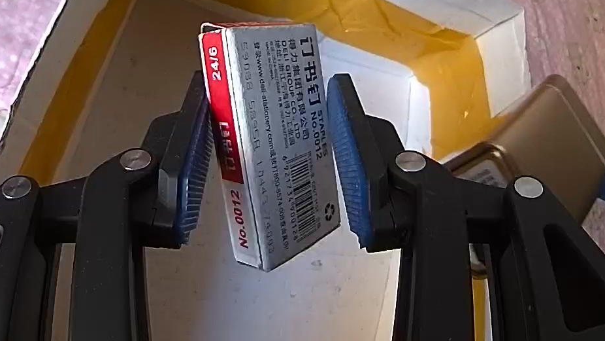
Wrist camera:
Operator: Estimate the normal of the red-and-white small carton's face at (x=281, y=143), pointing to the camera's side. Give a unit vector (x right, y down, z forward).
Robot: [0.72, 0.10, -0.68]
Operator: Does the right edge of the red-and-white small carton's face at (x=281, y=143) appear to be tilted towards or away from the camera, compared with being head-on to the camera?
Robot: Away.
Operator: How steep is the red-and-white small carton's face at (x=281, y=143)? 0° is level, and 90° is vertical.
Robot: 26°.
